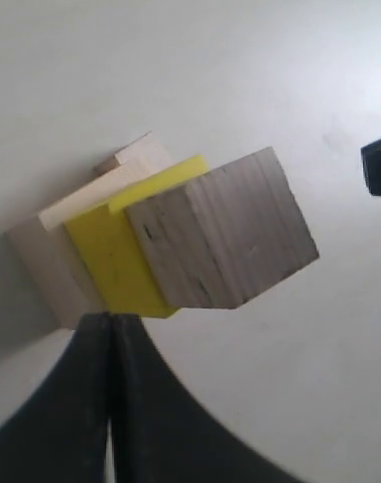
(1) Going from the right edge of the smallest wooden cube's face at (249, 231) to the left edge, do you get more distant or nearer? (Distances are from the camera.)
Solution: nearer
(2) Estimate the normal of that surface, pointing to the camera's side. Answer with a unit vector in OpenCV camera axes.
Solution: [0.54, -0.12, -0.84]
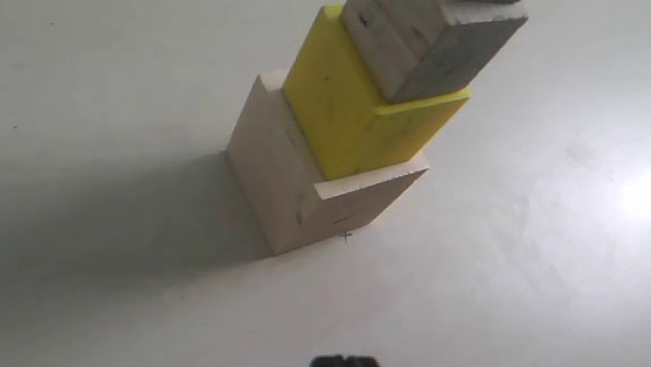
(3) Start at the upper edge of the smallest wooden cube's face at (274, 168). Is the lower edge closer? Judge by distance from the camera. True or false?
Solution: false
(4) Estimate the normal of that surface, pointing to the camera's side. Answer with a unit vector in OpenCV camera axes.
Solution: [-0.82, 0.22, -0.53]
